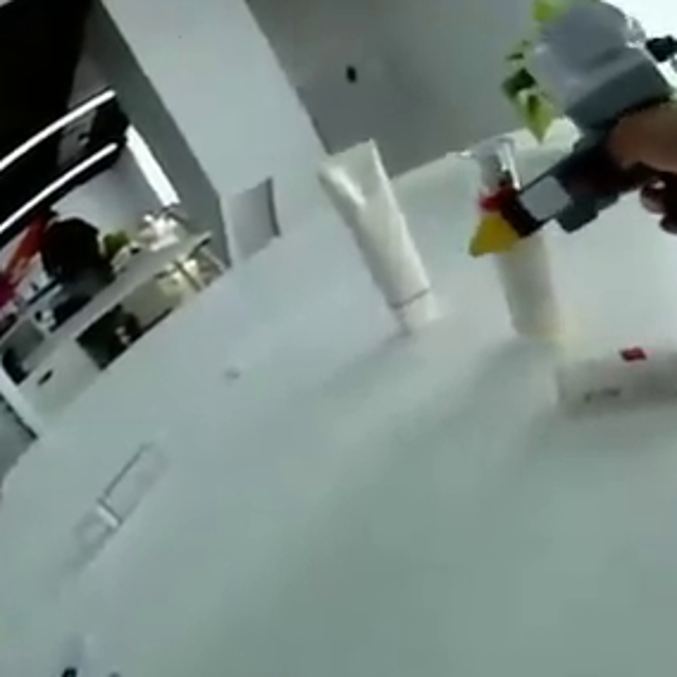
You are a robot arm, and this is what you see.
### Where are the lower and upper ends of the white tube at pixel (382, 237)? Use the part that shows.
(422, 326) and (340, 151)

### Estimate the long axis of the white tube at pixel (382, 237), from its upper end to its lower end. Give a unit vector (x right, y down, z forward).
[0.44, 0.82, 0.37]

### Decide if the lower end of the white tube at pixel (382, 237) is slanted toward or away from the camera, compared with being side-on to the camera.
Away from the camera

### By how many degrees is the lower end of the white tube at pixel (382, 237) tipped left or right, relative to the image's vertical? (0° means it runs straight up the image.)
Right by 25 degrees

